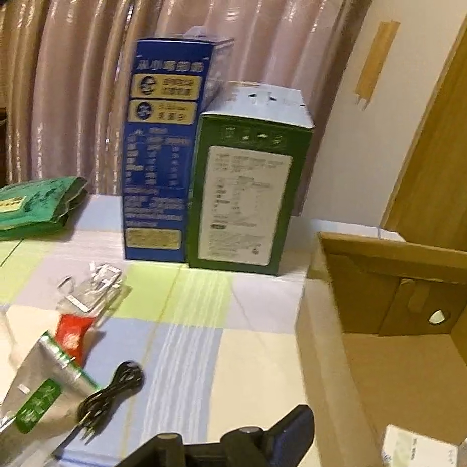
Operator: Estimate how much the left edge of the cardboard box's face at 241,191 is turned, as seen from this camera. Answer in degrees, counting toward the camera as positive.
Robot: -5
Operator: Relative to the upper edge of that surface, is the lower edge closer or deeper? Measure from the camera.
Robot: deeper
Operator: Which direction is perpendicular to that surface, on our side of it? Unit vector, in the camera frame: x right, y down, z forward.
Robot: (-0.08, 0.50, -0.86)
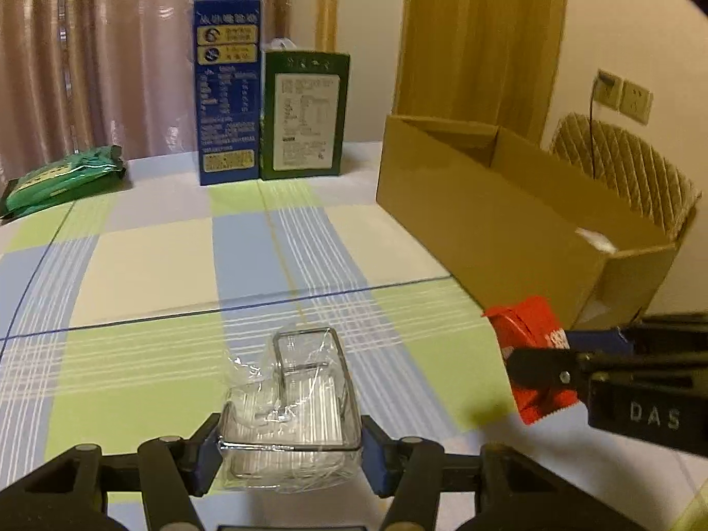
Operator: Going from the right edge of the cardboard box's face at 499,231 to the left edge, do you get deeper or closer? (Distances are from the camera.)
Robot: deeper
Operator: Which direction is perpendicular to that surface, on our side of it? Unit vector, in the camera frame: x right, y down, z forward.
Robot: (-0.90, 0.17, -0.40)
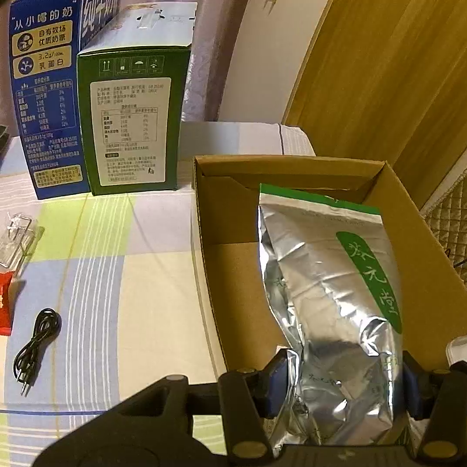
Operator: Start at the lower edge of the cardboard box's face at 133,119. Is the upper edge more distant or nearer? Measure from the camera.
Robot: nearer
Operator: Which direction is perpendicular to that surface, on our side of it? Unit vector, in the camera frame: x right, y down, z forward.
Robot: (0.14, 0.77, -0.63)
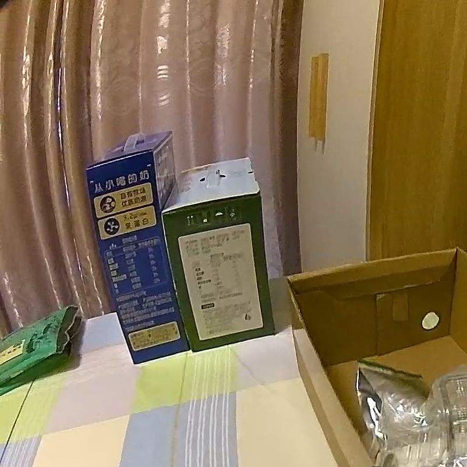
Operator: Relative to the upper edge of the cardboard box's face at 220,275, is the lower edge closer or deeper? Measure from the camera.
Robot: deeper
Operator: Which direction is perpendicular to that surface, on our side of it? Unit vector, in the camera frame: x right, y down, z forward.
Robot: (0.03, 0.32, -0.95)
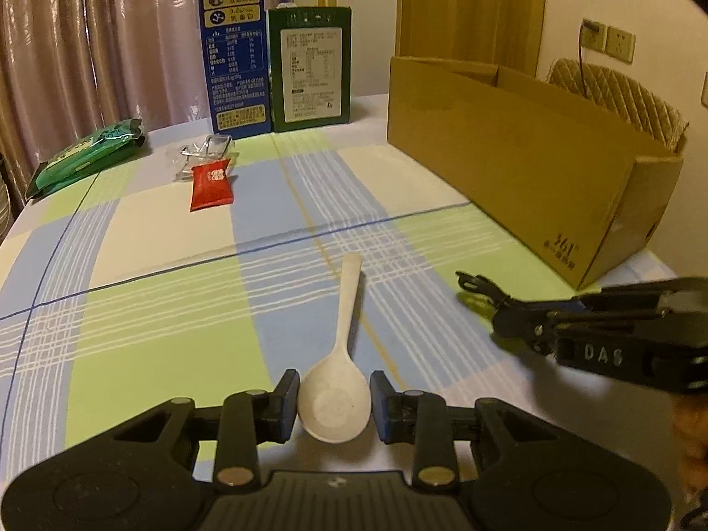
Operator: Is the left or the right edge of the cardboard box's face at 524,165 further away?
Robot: left
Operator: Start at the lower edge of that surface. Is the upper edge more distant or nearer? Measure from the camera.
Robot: nearer
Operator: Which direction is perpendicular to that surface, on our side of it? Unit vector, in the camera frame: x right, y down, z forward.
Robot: (-0.90, 0.30, -0.33)
